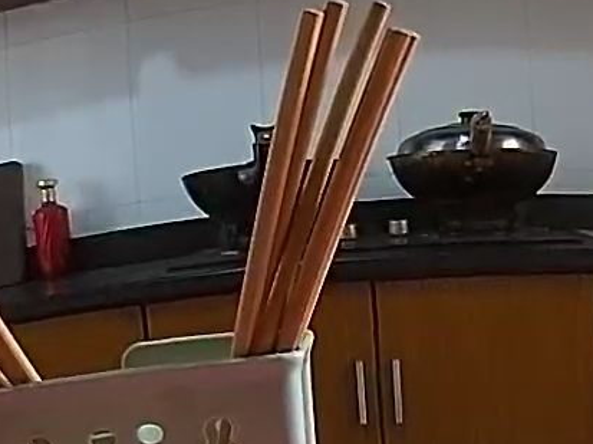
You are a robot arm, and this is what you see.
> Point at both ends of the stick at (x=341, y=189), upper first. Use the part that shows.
(x=404, y=30) and (x=284, y=353)
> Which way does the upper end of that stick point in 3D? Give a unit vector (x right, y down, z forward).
x=0.29, y=-0.90, z=-0.32
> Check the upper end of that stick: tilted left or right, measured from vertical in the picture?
right
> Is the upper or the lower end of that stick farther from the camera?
the lower end
